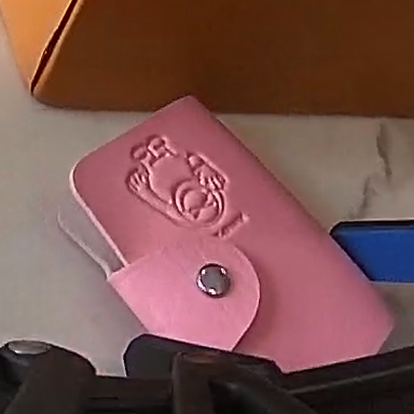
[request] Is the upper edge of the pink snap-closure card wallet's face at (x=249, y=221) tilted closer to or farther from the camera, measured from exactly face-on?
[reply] farther from the camera
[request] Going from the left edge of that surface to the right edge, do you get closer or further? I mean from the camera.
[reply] further
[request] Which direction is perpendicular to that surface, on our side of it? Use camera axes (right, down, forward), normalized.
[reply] x=0.41, y=-0.58, z=-0.71
